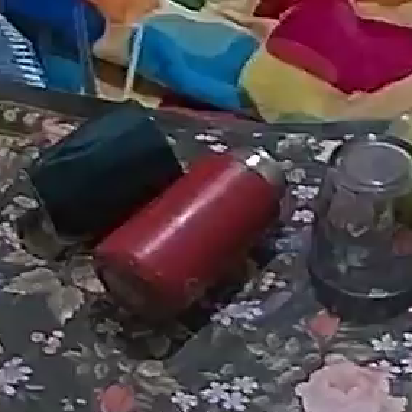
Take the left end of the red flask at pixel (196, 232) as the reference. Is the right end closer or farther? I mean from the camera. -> farther
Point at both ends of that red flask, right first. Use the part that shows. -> (275, 159) and (115, 302)
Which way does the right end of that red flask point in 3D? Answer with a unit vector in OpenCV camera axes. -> (0.63, -0.61, 0.49)
